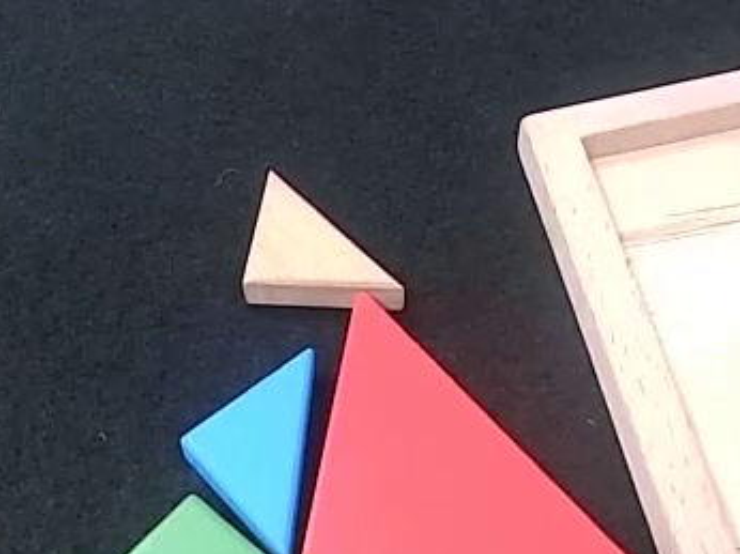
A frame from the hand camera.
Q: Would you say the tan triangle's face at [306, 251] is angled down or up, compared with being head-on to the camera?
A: up
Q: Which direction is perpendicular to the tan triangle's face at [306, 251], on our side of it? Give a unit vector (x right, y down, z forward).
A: x=-0.06, y=-0.70, z=-0.71
